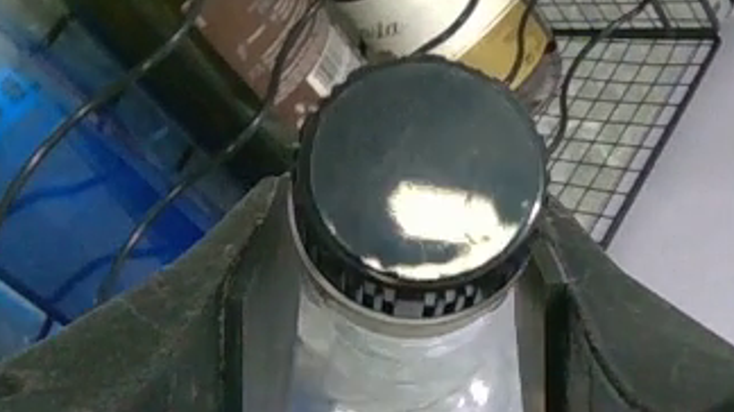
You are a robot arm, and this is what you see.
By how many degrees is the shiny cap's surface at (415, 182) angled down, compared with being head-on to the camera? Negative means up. -11
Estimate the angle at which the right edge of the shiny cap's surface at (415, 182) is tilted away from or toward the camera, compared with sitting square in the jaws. 5 degrees away
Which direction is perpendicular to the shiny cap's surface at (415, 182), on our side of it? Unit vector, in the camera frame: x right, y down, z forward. [-0.01, -0.17, -0.99]
